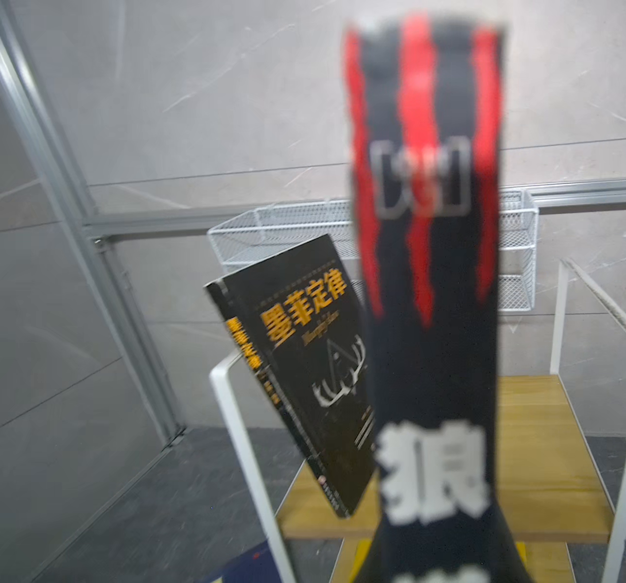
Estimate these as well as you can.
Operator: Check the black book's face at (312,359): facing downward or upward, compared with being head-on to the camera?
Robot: upward
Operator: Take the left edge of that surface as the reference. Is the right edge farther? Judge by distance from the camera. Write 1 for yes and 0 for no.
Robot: 1
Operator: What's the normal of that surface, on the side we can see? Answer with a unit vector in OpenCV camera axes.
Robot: (0.74, -0.25, -0.63)
